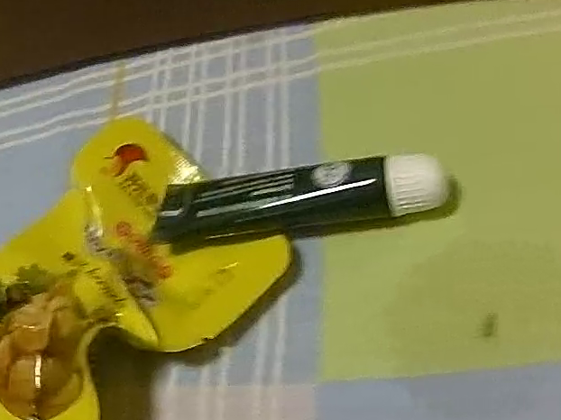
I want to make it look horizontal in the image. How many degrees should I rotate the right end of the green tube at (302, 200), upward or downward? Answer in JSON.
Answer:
{"turn": "down", "degrees": 8}
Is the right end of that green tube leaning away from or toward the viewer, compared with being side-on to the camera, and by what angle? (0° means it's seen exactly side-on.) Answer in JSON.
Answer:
{"direction": "toward", "degrees": 15}
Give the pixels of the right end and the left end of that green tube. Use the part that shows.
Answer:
(453, 180) and (151, 223)
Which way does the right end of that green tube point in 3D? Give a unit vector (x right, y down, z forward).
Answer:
(0.95, -0.14, -0.28)
